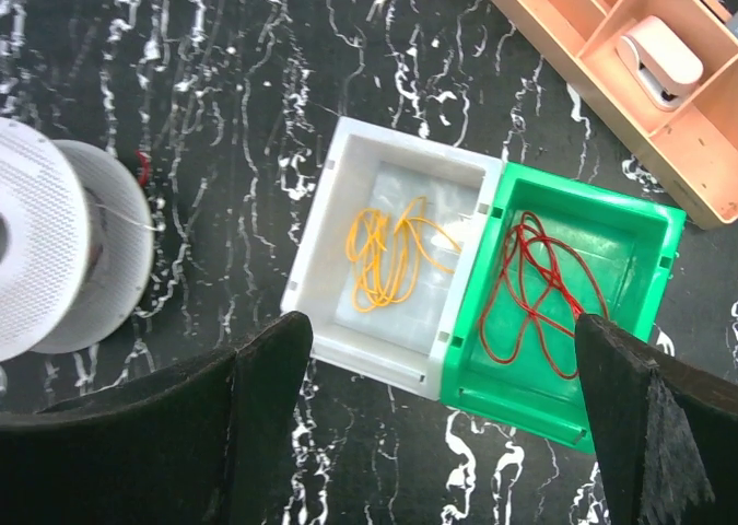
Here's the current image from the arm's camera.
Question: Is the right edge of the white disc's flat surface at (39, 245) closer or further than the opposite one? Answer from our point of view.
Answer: Closer.

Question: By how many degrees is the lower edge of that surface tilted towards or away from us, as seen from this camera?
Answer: 6° towards.

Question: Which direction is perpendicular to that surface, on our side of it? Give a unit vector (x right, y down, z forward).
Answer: [-0.33, -0.04, -0.94]

